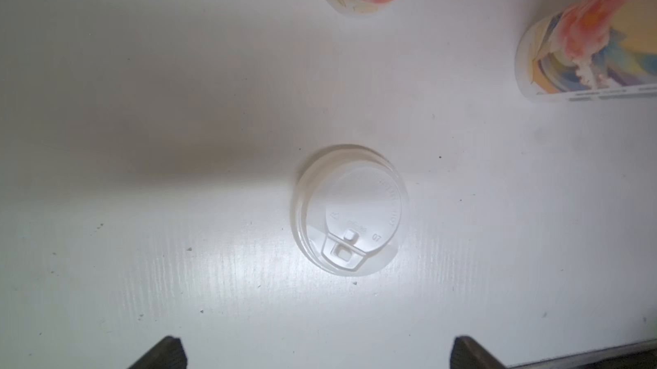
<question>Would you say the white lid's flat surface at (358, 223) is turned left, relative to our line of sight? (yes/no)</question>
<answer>No</answer>
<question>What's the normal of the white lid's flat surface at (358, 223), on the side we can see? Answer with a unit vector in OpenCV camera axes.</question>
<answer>x=0.25, y=0.02, z=-0.97</answer>
